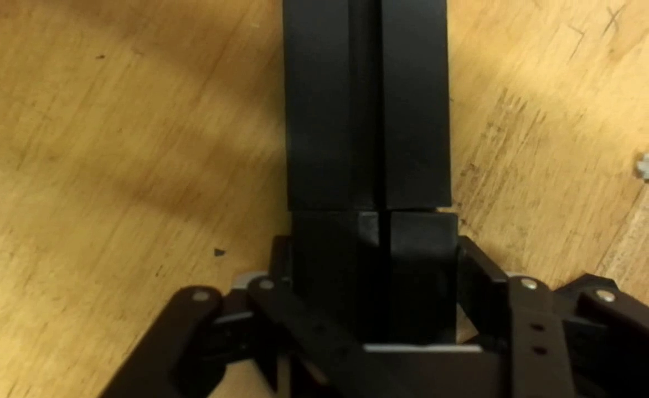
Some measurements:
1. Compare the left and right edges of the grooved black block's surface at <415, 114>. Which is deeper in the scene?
Right
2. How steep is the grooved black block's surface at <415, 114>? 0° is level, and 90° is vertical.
3 deg
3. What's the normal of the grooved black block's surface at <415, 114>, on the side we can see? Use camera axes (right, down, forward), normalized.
x=0.08, y=-0.05, z=-1.00
